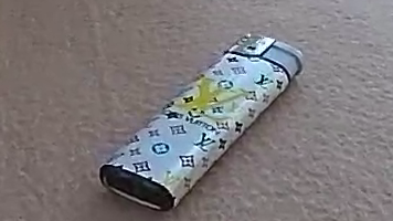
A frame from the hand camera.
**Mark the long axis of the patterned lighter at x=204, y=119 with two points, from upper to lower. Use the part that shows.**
x=288, y=39 and x=124, y=203

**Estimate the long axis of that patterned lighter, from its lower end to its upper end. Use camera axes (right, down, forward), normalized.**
x=0.50, y=-0.52, z=0.69

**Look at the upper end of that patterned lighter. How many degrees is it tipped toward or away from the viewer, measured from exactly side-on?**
away from the viewer by 45°

